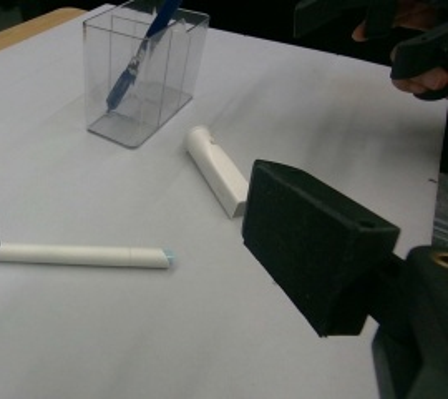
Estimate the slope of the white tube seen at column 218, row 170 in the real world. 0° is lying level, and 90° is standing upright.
4°
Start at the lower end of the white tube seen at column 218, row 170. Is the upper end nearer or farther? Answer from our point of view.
farther
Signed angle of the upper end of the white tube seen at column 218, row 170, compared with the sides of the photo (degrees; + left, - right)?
34
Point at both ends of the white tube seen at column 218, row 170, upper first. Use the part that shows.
column 191, row 130 and column 246, row 212
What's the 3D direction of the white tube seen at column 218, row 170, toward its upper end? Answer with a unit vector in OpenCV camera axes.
x=-0.44, y=-0.73, z=0.52
